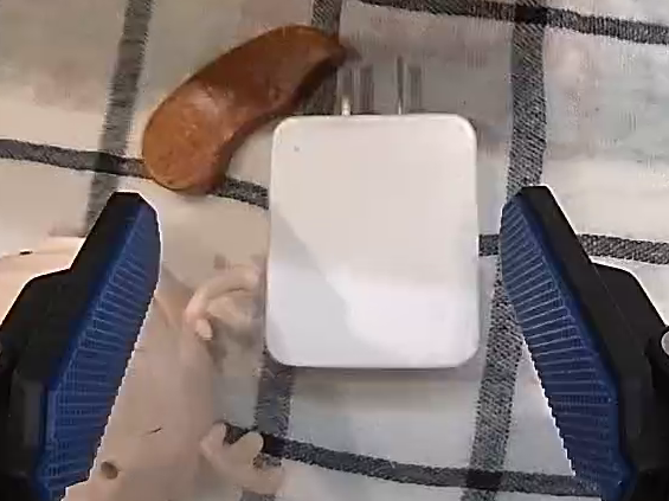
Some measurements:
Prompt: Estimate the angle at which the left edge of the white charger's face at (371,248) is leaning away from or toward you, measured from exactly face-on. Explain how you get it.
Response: Normal (right, down, forward): (-0.11, -0.02, -0.99)
Result: 3 degrees away

